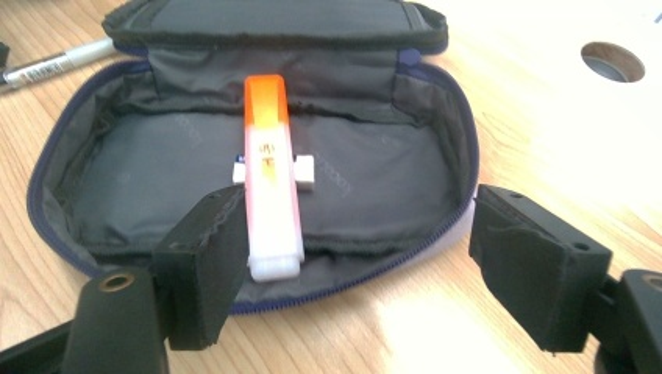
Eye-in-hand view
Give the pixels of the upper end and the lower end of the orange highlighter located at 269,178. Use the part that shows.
263,75 and 275,279
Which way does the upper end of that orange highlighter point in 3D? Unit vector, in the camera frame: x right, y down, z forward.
[-0.14, -0.85, 0.51]
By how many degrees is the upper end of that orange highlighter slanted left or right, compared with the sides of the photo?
Left by 4 degrees.
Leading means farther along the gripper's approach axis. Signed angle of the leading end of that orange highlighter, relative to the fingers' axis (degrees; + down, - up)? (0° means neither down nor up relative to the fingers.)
-41
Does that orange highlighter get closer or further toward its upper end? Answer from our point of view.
Further.
